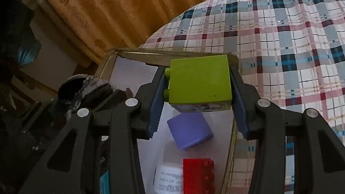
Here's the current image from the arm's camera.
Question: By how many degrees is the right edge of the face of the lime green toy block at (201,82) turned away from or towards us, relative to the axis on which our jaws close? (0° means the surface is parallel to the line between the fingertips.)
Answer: 7 degrees towards

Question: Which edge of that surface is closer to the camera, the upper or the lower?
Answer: lower

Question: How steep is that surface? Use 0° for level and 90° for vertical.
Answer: 10 degrees

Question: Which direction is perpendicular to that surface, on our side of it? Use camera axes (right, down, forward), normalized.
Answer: x=-0.24, y=-0.29, z=-0.92

